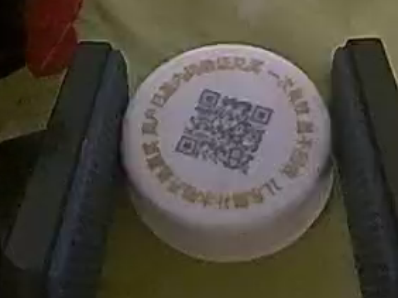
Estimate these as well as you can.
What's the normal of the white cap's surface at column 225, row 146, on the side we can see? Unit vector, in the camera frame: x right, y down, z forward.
x=-0.04, y=-0.39, z=-0.92

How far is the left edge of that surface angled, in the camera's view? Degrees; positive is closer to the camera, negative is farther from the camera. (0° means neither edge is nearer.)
-1

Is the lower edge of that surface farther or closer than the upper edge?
closer

